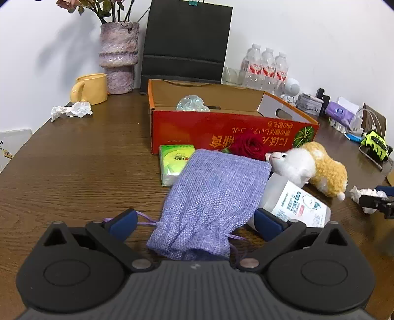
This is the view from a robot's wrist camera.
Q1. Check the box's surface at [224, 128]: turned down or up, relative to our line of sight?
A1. down

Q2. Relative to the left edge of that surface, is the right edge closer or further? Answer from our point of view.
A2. further

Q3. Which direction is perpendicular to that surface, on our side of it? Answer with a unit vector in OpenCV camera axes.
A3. [0.24, 0.62, -0.75]

